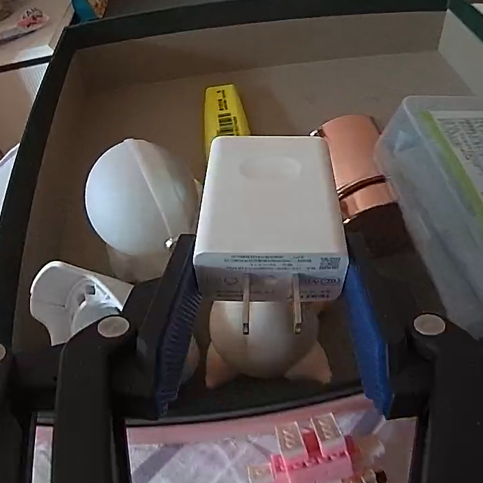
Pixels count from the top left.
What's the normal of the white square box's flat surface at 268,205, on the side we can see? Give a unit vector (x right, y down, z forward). (-0.03, -0.64, -0.77)
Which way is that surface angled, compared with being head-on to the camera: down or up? up
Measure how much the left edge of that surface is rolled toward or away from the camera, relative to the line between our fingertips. 0 degrees
